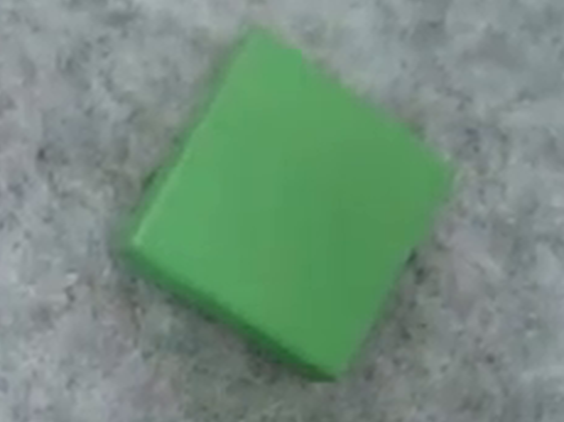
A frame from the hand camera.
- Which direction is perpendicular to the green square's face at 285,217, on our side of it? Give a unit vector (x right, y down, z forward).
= (0.41, -0.23, -0.88)
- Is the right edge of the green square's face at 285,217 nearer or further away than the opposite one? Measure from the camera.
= Further away
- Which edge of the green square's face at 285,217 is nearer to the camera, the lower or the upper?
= Lower
